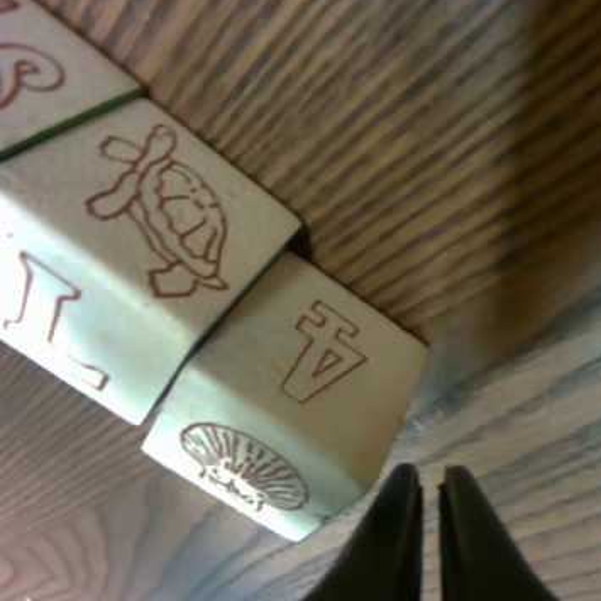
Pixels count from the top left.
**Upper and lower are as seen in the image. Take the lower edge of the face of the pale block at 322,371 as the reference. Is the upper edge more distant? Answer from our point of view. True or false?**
true

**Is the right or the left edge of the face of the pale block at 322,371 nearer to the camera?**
left

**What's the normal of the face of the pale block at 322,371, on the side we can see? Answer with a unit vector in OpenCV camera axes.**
x=0.38, y=-0.53, z=-0.76

